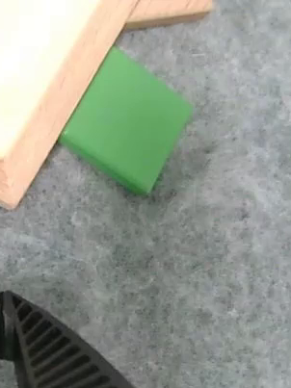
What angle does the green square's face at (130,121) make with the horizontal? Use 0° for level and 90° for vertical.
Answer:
3 degrees
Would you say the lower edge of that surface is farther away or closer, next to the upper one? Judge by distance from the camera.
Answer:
Closer
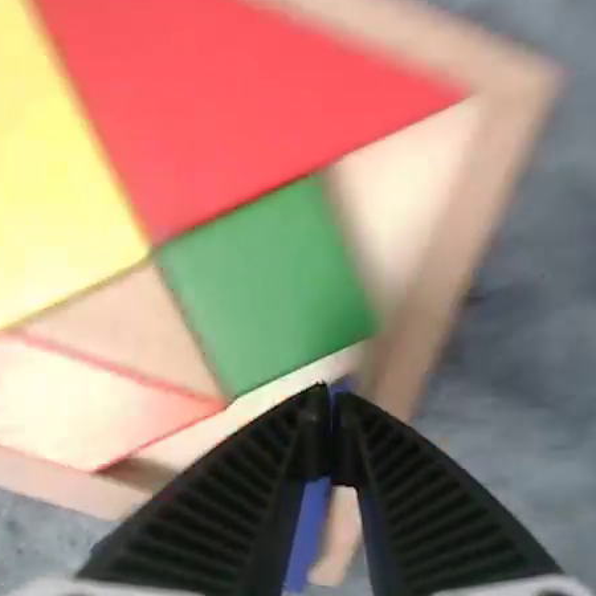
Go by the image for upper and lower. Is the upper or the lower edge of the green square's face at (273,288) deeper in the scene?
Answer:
The lower edge
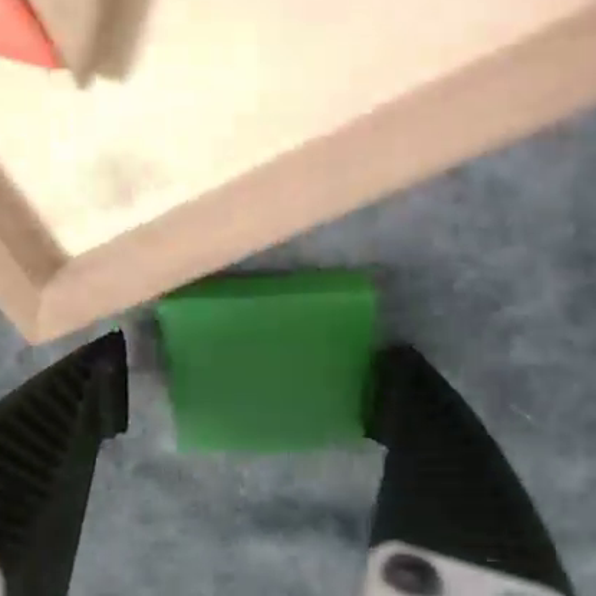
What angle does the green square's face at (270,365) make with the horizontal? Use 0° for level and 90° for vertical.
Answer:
1 degree
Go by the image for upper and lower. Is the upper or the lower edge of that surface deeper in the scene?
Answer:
The lower edge
